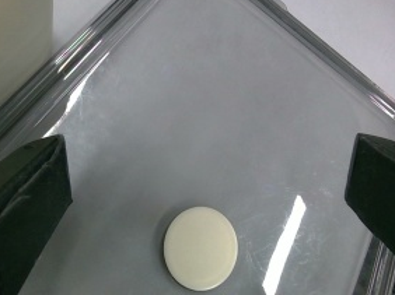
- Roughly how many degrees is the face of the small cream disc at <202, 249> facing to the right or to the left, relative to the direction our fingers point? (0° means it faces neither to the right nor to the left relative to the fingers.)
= Right by 23°
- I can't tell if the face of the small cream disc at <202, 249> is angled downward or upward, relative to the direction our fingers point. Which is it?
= Up
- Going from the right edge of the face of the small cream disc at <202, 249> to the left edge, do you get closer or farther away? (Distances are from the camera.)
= Closer
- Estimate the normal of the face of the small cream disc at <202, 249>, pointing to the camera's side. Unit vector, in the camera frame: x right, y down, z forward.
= [0.38, -0.22, -0.90]
